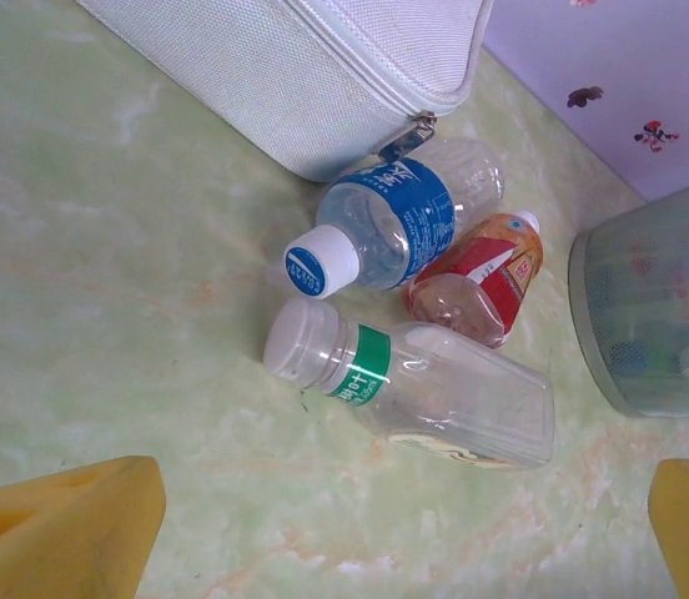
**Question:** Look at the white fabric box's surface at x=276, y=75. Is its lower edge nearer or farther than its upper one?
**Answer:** farther

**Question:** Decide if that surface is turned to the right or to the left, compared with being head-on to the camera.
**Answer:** to the left

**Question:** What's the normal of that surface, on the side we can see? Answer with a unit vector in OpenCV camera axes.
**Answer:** x=-0.28, y=0.82, z=-0.50

